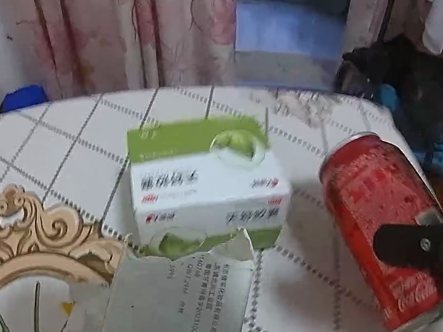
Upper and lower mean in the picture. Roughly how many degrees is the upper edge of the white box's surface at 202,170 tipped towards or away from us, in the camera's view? 43° away
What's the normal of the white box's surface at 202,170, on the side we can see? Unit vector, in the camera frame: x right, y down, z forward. (0.06, -0.69, -0.72)
